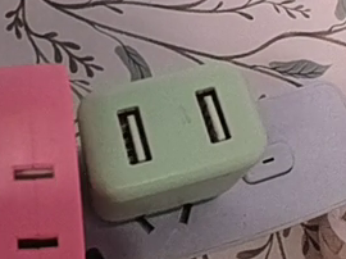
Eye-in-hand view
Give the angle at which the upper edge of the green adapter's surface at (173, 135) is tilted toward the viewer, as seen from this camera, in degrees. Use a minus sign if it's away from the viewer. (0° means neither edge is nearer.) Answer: -16
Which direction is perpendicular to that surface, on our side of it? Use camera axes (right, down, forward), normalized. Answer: x=0.11, y=-0.29, z=-0.95
